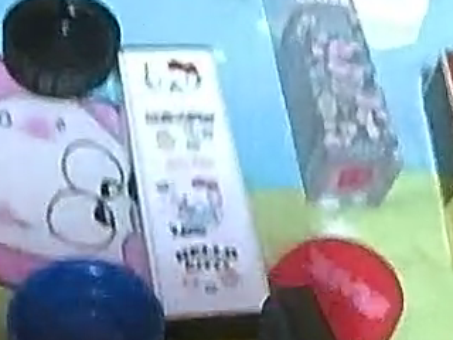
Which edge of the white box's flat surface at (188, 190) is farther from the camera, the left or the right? Right.
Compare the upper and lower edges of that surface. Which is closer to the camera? Lower.
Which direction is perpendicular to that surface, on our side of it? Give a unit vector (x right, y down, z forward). [0.20, -0.61, -0.76]
